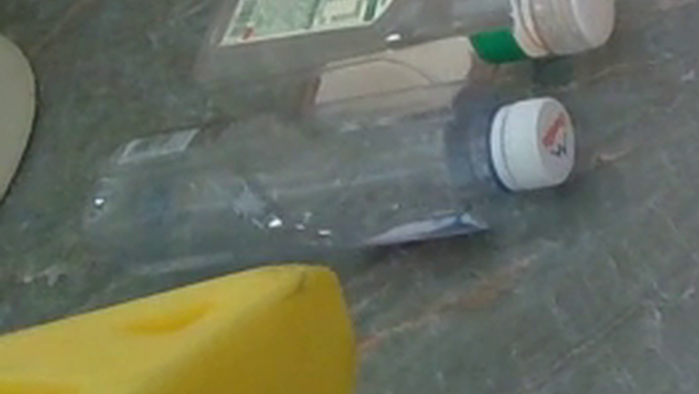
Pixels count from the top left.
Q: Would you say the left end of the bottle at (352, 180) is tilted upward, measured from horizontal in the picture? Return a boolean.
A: false
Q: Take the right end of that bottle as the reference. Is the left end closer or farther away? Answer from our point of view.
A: farther away
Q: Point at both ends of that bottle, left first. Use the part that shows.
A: (83, 225) and (574, 142)
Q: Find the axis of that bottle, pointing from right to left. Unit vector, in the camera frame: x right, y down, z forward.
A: [-0.84, 0.10, 0.54]
